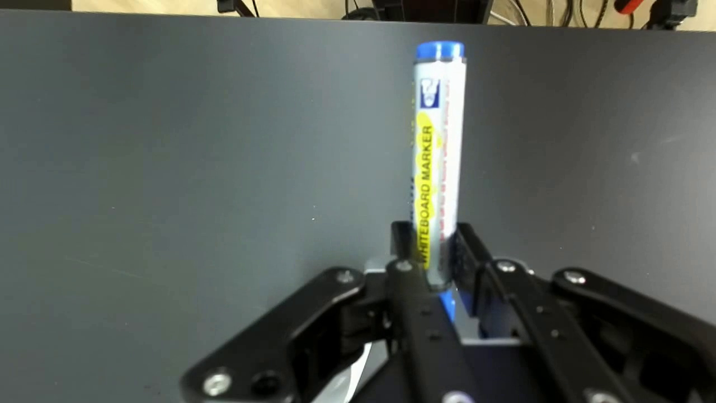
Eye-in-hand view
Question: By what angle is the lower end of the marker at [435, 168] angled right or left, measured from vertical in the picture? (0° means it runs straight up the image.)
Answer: 1 degree left.

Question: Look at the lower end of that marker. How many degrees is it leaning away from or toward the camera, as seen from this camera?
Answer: 14 degrees away from the camera.

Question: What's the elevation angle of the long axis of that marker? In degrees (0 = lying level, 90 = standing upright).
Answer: 22 degrees.

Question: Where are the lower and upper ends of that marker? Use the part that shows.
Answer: [433, 289] and [437, 41]

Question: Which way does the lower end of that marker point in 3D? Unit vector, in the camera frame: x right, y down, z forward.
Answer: (0.04, 0.95, 0.29)

